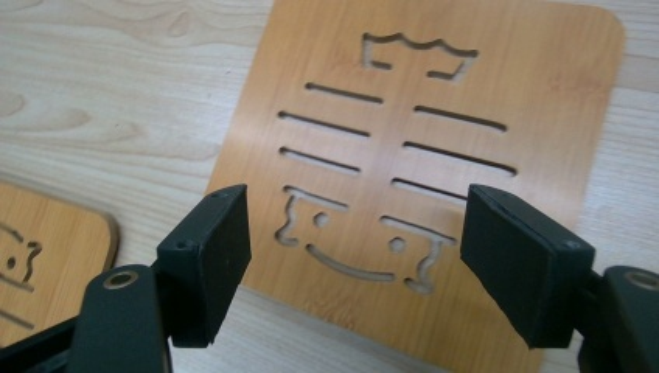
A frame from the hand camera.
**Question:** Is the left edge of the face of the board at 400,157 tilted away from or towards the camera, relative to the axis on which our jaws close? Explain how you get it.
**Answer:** Normal (right, down, forward): (-0.25, -0.16, -0.96)
Line between the fingertips: (1.00, 0.01, 0.01)
Result: away from the camera

